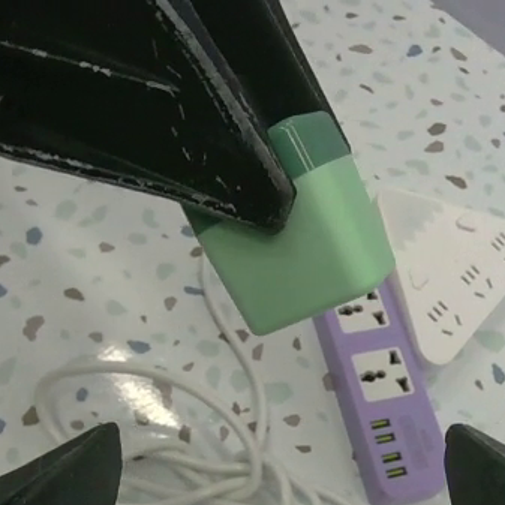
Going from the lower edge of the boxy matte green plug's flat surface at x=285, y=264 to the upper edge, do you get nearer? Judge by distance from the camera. yes
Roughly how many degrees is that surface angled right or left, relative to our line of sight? left by 22°
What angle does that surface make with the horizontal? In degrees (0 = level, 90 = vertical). 60°
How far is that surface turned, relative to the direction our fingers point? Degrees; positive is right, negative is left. -22
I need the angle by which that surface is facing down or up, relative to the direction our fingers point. up by 21°
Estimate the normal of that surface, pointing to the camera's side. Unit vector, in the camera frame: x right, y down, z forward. x=-0.41, y=0.29, z=-0.87
